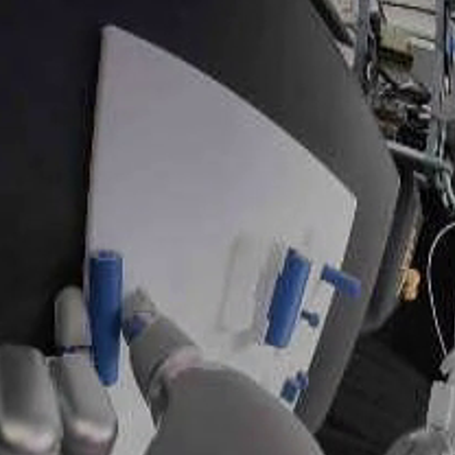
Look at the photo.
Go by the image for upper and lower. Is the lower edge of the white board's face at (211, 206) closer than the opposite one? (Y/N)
N

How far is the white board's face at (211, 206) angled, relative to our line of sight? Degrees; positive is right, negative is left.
49

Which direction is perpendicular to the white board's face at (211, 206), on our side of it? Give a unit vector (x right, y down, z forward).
(0.77, 0.21, -0.60)

